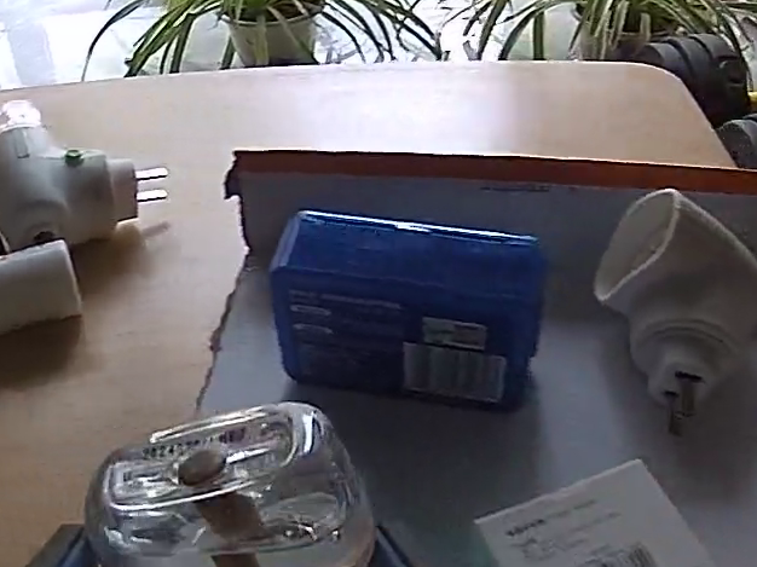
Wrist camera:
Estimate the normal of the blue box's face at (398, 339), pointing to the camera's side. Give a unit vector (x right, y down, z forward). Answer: (-0.23, 0.66, -0.72)
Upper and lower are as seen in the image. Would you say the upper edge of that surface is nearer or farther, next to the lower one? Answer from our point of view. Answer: nearer
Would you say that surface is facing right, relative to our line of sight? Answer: no
